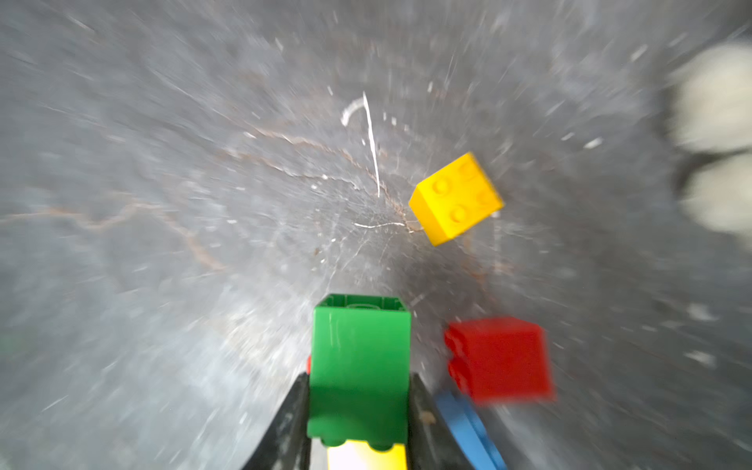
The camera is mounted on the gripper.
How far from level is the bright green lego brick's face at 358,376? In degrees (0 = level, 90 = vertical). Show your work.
Normal (right, down, forward): (0.02, -0.09, -1.00)
Up: (-0.01, -0.13, -0.99)
Result: 3°
